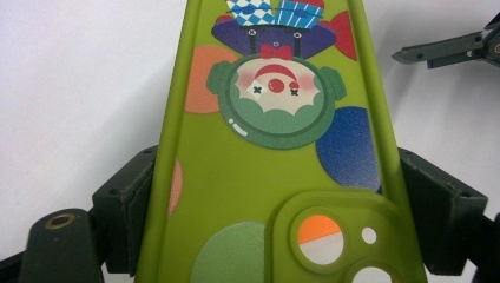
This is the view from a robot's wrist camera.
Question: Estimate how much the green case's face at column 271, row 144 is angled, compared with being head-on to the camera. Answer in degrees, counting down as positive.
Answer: -23

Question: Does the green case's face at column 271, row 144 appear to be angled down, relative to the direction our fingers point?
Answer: No

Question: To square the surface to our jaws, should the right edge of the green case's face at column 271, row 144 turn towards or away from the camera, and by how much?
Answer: Turn it 2° towards the camera

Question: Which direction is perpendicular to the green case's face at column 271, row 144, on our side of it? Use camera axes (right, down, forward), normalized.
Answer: x=0.04, y=-0.40, z=-0.92

